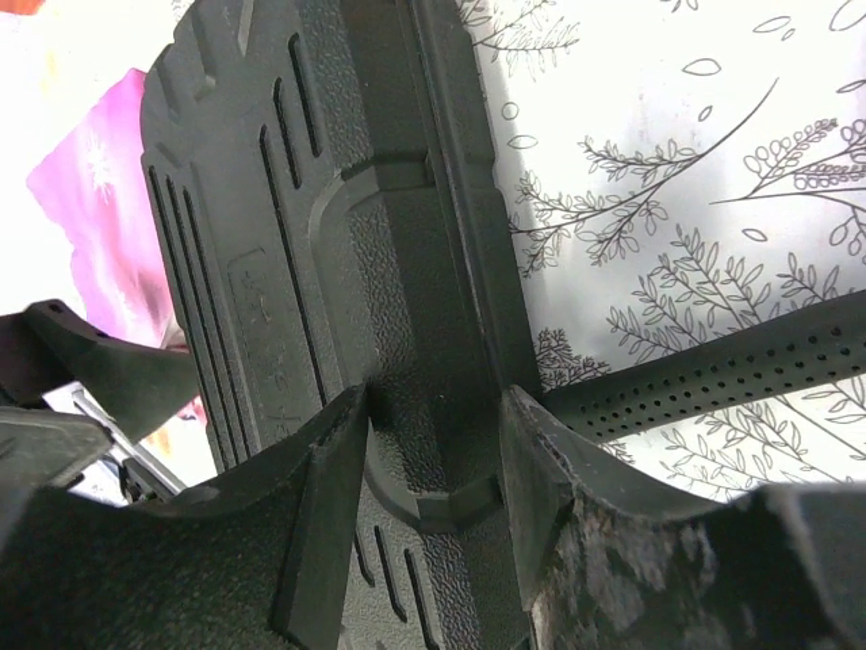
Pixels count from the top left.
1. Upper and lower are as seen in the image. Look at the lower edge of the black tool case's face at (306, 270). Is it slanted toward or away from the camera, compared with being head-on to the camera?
away
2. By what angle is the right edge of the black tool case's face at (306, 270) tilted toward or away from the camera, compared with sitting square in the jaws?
43 degrees toward
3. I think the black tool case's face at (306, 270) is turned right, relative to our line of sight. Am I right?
nope
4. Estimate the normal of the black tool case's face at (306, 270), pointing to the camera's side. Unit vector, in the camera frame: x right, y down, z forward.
[-0.70, 0.19, -0.69]
